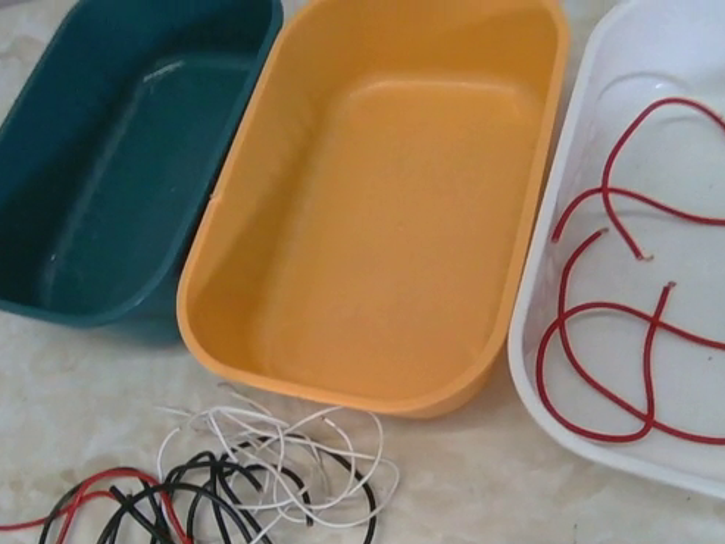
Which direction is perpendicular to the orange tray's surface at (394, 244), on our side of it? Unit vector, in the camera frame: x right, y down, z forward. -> x=-0.28, y=-0.45, z=-0.85
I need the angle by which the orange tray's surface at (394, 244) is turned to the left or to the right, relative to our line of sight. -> 15° to the left.
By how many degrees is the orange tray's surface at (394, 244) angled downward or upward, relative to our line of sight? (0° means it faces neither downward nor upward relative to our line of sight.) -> 30° upward.
